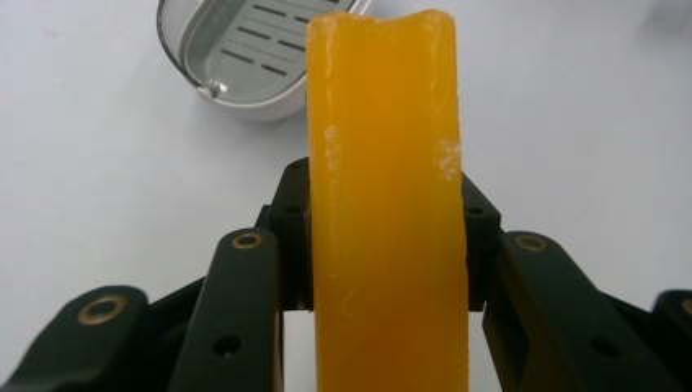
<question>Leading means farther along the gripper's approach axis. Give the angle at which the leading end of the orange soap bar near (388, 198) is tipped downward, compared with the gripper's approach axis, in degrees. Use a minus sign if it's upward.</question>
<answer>-71</answer>
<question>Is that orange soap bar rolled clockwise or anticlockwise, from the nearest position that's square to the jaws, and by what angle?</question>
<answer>3 deg anticlockwise</answer>
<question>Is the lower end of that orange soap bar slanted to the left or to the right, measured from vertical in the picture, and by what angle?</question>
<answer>3 deg to the right</answer>
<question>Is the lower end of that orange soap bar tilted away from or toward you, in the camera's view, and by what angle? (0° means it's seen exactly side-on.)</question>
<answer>1 deg toward me</answer>
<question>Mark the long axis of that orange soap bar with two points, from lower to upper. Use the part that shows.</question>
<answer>(398, 391) and (377, 8)</answer>
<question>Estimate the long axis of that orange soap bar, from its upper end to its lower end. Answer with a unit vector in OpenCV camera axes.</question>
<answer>[0.05, 1.00, -0.02]</answer>
